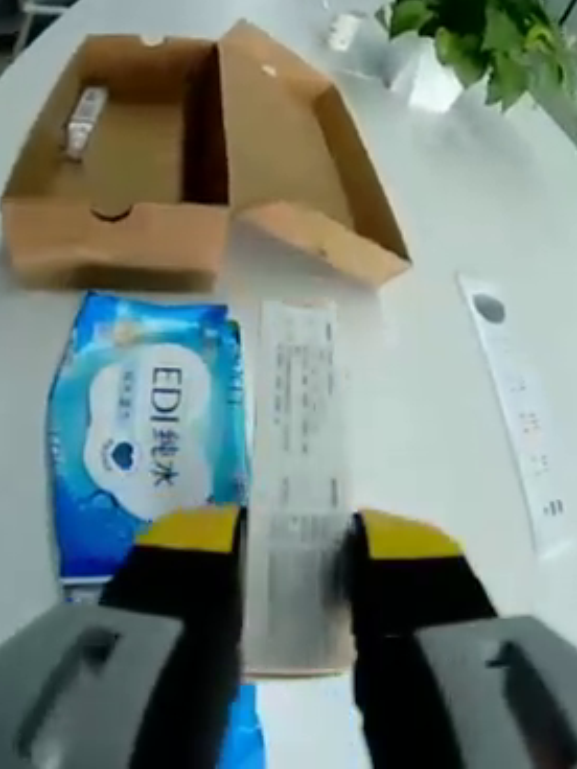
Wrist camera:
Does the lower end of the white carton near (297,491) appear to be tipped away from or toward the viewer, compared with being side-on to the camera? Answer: toward the viewer
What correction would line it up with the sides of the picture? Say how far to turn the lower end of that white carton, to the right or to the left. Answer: turn it to the right by 1°
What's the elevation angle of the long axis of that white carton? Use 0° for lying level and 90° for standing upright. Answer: 5°
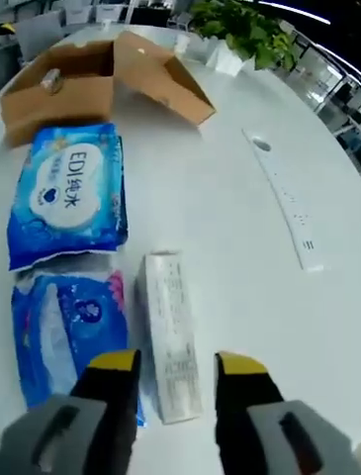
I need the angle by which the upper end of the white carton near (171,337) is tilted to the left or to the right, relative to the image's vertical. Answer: to the left by 9°
